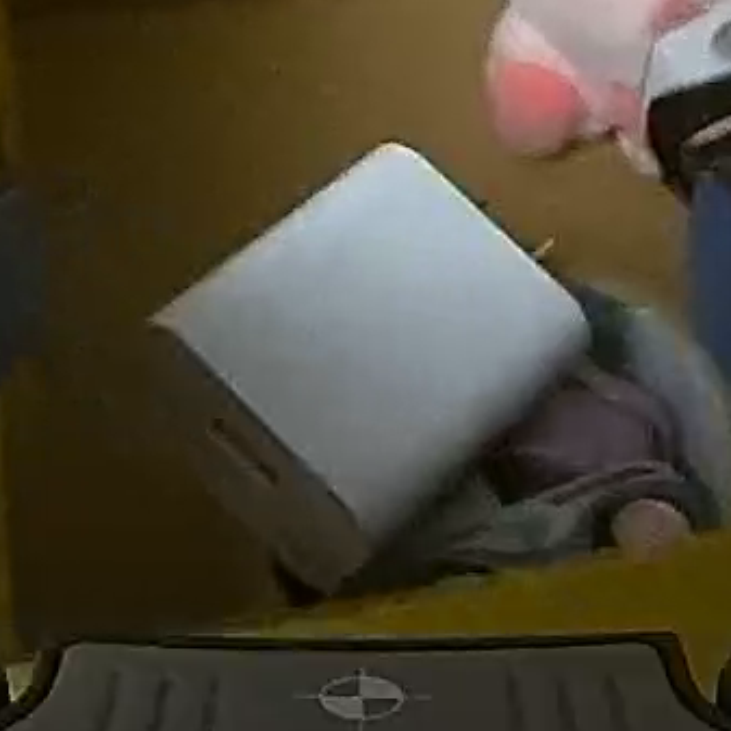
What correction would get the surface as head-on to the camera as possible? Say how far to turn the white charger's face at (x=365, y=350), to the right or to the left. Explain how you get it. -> Normal (right, down, forward): (0.11, -0.58, -0.81)
Result: turn it 8 degrees to the left
